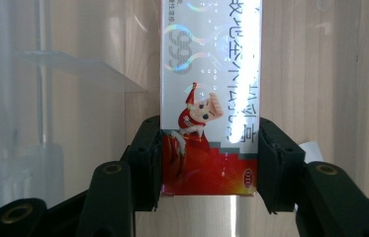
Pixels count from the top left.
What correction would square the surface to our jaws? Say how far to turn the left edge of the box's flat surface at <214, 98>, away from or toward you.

turn it toward me by 1°

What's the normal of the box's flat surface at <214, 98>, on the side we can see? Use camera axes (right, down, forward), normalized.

(-0.02, 0.06, -1.00)

